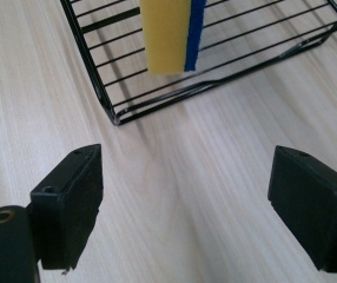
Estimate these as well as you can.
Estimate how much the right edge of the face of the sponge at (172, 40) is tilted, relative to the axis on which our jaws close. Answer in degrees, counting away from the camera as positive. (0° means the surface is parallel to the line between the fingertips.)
3
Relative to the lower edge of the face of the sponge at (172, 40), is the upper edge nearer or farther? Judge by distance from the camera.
Nearer
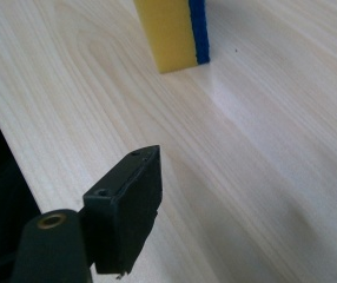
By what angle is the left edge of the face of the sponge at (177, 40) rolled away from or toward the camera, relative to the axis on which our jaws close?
Toward by 14 deg
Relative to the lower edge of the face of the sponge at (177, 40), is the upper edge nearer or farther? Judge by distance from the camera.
Nearer
